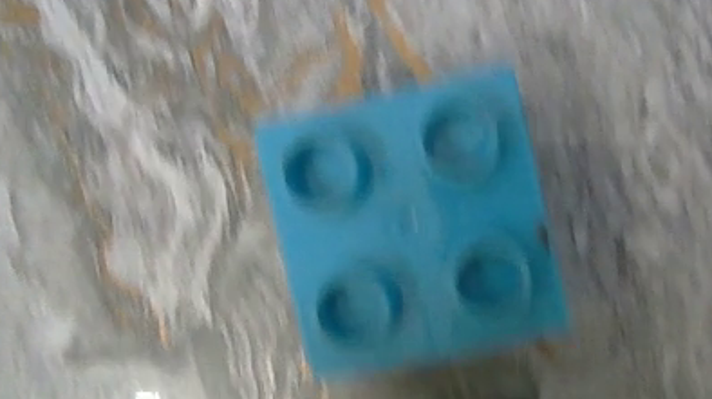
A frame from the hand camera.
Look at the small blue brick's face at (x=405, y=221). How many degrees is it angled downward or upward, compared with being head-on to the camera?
1 degree up.
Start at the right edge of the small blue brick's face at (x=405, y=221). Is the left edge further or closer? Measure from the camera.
Further.
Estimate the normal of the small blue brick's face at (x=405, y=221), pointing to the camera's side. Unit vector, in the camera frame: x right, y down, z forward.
x=-0.25, y=-0.05, z=-0.97
